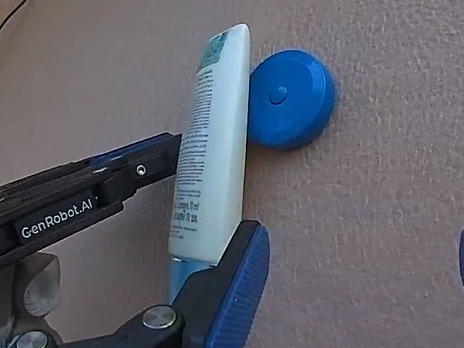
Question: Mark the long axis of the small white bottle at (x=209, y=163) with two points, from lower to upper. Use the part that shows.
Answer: (x=189, y=304) and (x=239, y=23)

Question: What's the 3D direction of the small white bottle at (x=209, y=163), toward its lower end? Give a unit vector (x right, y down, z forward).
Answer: (-0.17, 0.97, -0.17)

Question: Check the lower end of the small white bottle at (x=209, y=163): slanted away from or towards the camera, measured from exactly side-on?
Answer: Towards the camera

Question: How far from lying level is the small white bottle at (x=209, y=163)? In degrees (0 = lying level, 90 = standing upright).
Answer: 0 degrees

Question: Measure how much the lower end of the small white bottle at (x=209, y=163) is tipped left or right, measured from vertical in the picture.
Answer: Left by 10 degrees

